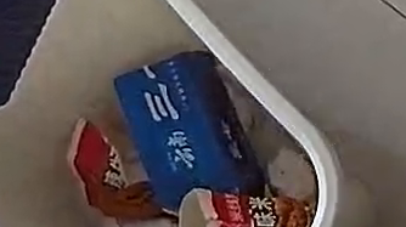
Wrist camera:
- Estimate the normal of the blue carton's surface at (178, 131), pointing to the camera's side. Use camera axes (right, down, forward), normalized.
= x=-0.15, y=-0.19, z=-0.97
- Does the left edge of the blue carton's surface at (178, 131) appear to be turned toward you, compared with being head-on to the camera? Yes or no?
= no
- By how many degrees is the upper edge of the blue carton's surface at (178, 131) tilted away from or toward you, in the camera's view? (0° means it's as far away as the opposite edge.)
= away by 9 degrees
